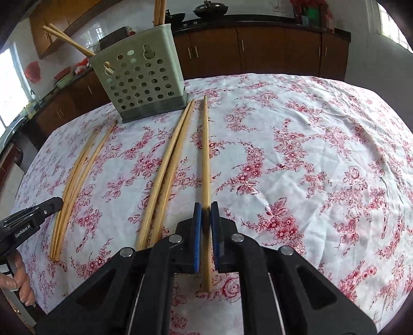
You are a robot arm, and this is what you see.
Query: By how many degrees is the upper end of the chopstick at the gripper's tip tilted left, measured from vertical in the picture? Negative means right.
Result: 0
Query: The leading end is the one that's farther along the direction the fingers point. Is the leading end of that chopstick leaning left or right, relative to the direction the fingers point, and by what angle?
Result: 0 deg
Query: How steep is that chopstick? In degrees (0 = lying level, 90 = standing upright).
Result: 0 deg
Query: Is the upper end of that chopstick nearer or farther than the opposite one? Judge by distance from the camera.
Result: farther
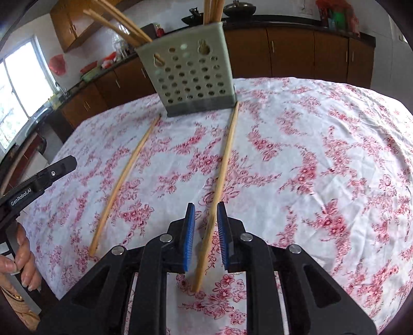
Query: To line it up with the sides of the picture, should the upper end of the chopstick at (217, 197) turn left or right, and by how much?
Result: turn it left by 13 deg
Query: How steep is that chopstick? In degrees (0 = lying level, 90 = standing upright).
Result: 1 deg
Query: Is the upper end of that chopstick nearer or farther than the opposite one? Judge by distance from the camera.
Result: farther
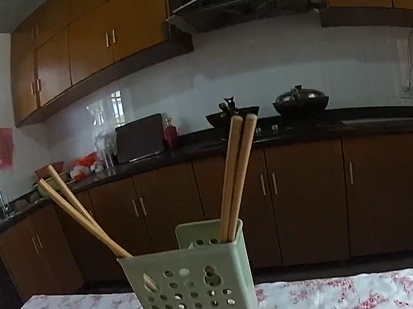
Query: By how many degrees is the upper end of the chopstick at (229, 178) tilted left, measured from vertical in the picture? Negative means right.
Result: -7
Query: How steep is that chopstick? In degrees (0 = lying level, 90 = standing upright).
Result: 62 deg
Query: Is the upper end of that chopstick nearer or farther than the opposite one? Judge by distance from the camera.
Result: nearer
